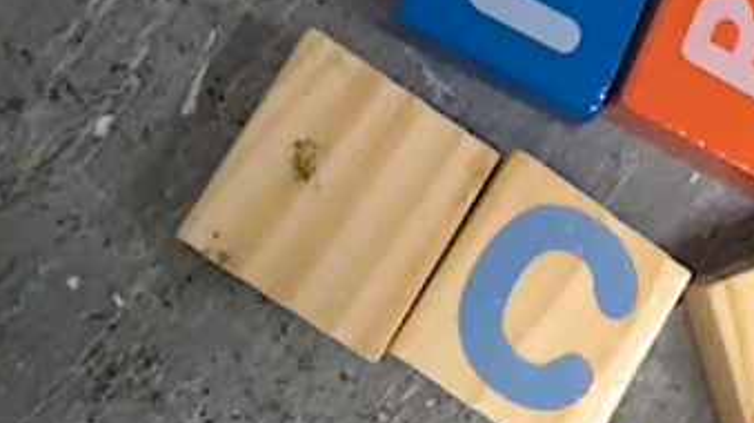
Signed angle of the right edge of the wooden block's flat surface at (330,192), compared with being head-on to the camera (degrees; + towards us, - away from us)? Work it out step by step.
Normal (right, down, forward): [0.09, -0.02, -1.00]
Result: -3
